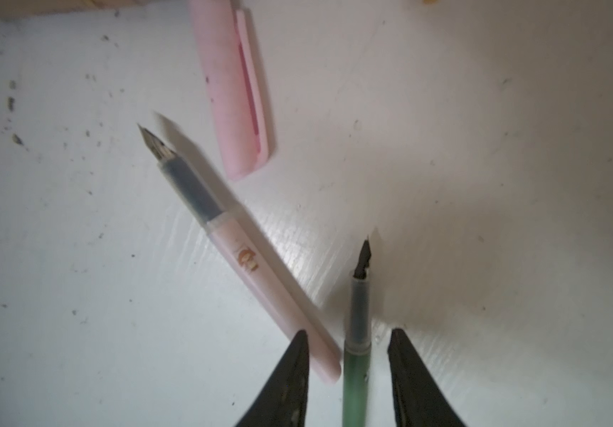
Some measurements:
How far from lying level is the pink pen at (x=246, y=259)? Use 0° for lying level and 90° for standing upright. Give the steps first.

Ends: lower (x=339, y=376); upper (x=140, y=127)
Axis, upper to lower (right, down, forward): [0.60, 0.80, 0.09]
Up: [-0.23, 0.24, -0.95]
Result: 2°

